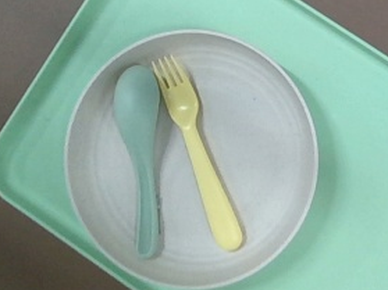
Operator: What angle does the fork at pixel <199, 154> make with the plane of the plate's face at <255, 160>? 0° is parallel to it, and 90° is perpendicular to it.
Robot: 2°
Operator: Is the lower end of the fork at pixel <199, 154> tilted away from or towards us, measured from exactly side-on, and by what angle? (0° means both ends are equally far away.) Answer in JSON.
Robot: {"direction": "towards", "degrees": 3}
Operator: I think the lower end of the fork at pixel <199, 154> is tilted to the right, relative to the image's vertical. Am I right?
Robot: yes
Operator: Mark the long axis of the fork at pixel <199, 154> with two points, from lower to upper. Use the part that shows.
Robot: <231, 251> and <167, 56>
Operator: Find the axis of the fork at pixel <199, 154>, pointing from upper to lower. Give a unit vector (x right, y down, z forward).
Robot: [0.31, 0.95, -0.07]
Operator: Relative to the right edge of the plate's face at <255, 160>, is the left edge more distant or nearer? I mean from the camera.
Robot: more distant
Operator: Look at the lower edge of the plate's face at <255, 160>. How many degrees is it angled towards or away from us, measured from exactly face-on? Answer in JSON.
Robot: {"direction": "away", "degrees": 5}
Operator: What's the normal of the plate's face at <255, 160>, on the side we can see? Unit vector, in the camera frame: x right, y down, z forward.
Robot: [-0.29, 0.06, -0.96]
